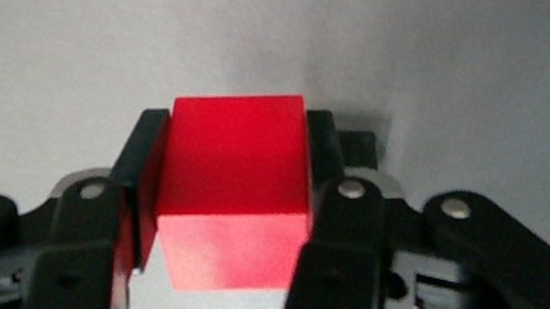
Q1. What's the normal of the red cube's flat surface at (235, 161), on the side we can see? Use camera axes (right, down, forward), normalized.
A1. (-0.01, -0.63, -0.78)

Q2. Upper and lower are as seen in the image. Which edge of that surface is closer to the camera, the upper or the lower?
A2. lower

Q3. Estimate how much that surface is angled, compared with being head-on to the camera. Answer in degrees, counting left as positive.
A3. 3

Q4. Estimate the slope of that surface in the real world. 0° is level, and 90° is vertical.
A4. 87 degrees

